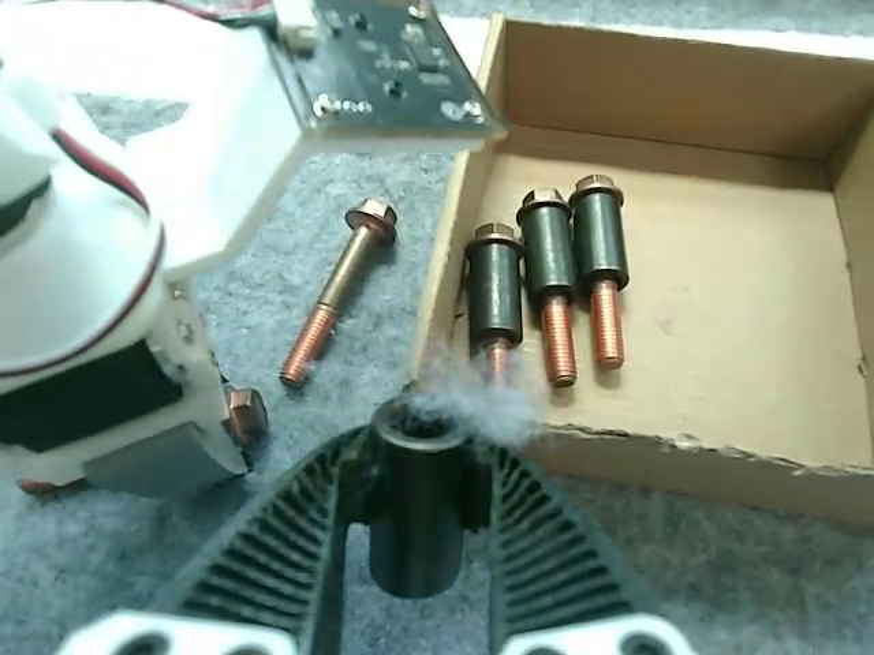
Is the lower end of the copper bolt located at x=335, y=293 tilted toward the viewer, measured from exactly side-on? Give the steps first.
Ends: lower x=287, y=385; upper x=383, y=202
Axis, upper to lower (right, down, forward): [-0.37, 0.85, -0.37]
Result: yep
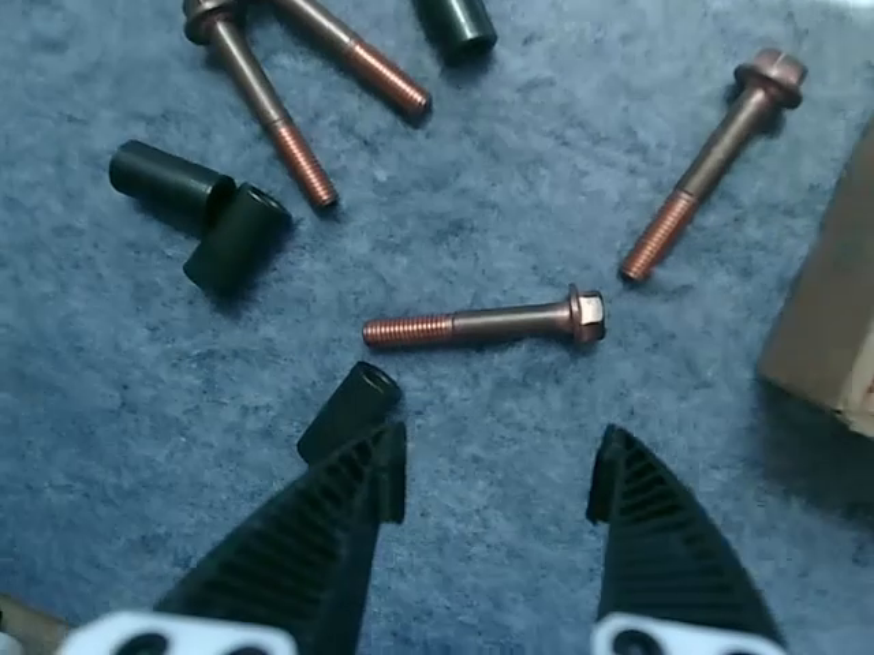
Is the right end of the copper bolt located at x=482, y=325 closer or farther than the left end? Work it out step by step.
Ends: right x=604, y=314; left x=363, y=337
Axis, left to right (right, down, forward): [0.97, -0.09, -0.24]
Result: closer
